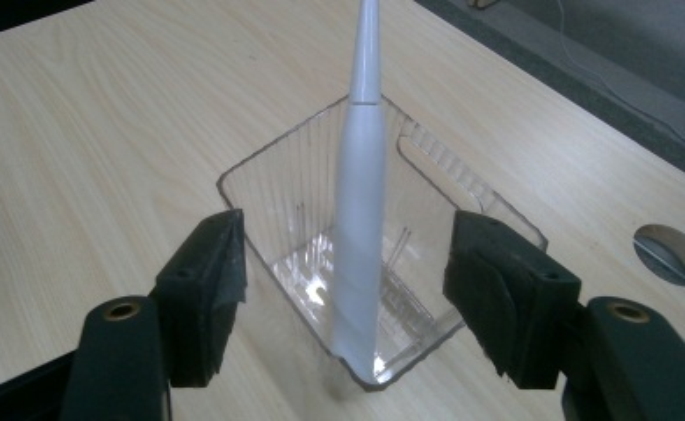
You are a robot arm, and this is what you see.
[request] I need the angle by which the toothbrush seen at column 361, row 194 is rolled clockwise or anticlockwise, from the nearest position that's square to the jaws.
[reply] Clockwise by 1°.
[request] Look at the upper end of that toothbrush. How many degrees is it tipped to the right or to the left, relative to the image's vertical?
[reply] Right by 2°.
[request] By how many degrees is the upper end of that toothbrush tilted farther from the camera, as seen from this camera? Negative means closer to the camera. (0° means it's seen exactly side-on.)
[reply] -9
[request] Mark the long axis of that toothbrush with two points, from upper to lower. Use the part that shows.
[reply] column 369, row 0 and column 353, row 379
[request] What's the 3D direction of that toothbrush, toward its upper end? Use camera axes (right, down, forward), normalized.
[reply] x=0.03, y=-0.99, z=-0.17
